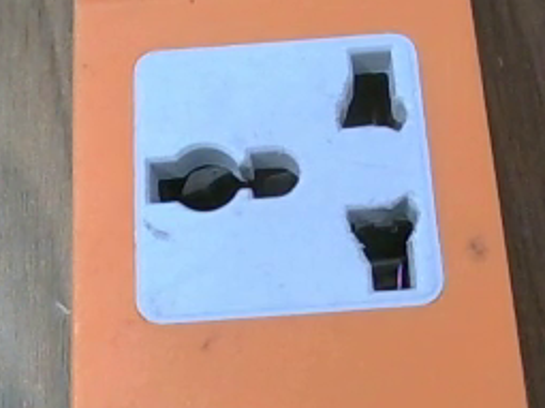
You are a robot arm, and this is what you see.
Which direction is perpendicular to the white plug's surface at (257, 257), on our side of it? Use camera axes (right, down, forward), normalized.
(-0.04, -0.37, -0.93)

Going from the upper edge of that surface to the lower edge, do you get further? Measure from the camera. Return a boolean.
false

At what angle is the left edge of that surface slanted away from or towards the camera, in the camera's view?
4 degrees away

